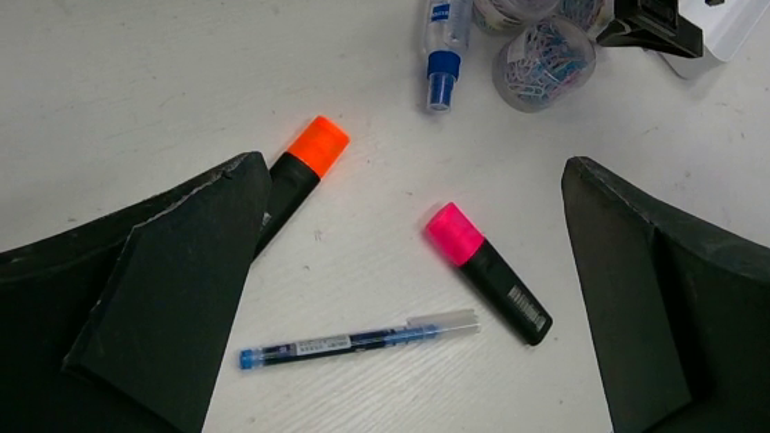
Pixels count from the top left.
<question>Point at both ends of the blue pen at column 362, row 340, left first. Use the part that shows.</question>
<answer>column 239, row 362 and column 478, row 320</answer>
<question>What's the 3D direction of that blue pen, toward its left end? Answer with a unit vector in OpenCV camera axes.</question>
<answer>x=-0.92, y=0.05, z=-0.40</answer>
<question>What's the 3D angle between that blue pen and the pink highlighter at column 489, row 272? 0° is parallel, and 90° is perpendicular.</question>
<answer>51°</answer>
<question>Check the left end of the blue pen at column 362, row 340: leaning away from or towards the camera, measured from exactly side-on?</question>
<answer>towards the camera</answer>
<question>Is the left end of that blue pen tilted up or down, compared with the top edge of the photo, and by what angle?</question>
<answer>down by 10°</answer>
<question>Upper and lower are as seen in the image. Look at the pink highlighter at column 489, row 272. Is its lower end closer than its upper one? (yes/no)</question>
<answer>no</answer>
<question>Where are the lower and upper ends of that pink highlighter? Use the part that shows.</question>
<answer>column 546, row 336 and column 436, row 213</answer>
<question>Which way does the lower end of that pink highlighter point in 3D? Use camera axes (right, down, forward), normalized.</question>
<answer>x=0.67, y=0.73, z=0.15</answer>
